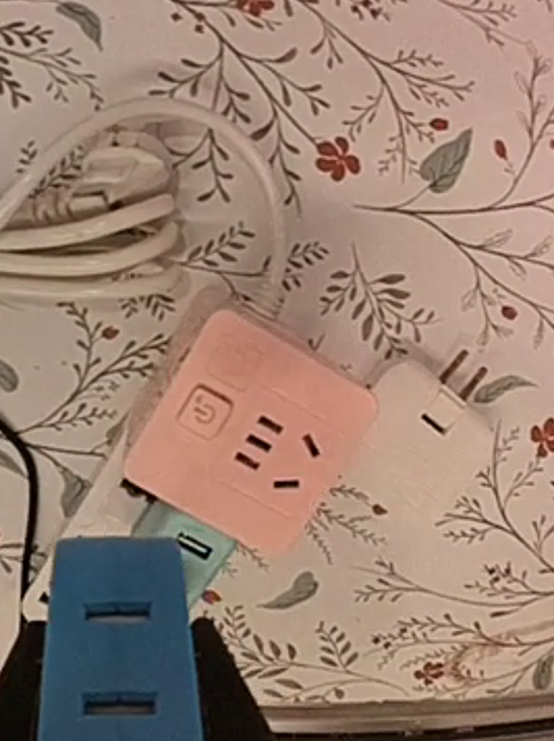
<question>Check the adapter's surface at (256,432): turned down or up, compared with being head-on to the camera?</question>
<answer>down</answer>
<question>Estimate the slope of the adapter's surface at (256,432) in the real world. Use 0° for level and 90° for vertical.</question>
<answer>1°</answer>
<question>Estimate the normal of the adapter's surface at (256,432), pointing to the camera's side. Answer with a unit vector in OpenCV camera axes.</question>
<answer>[0.15, 0.17, -0.97]</answer>
